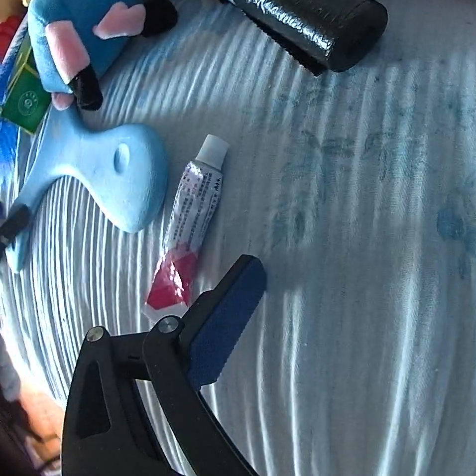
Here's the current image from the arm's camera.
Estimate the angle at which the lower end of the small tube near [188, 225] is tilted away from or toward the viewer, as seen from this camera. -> Away from the viewer by 6 degrees.
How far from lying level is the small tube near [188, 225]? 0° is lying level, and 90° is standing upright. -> 2 degrees.
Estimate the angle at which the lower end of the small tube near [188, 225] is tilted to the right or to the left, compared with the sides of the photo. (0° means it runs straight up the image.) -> To the left by 15 degrees.
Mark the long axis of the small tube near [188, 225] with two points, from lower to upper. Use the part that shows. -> [169, 316] and [218, 137]
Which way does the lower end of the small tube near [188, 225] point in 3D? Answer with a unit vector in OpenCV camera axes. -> x=-0.30, y=0.95, z=0.08
